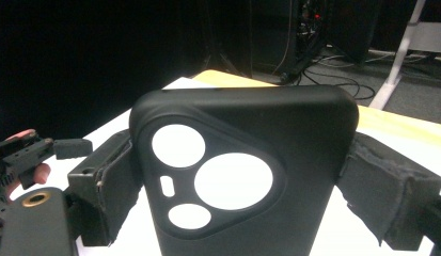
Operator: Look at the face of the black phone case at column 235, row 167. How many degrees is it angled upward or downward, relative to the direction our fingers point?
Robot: 7° down.
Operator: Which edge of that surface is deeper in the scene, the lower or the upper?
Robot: Lower.
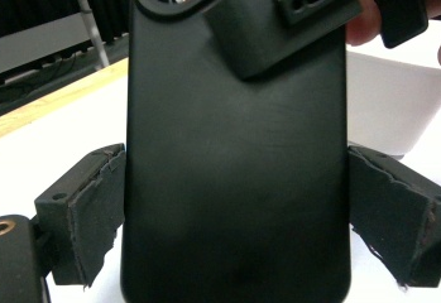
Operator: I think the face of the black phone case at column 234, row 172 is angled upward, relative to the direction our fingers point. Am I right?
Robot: Yes.
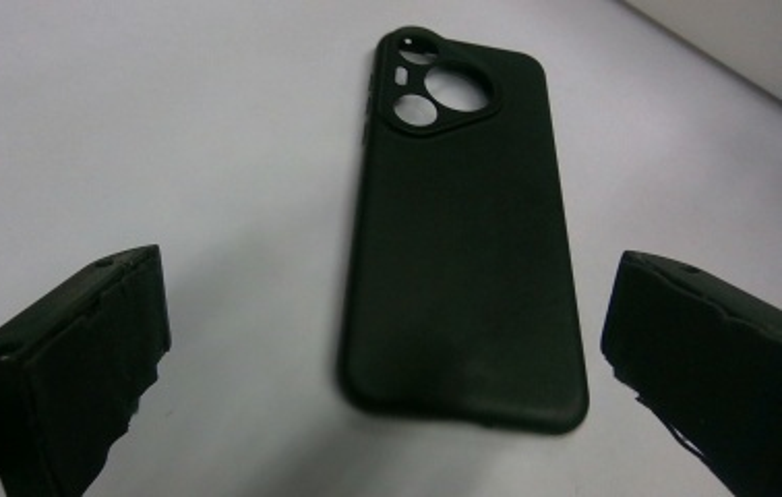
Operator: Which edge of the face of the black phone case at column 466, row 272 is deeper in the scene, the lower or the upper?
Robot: Upper.
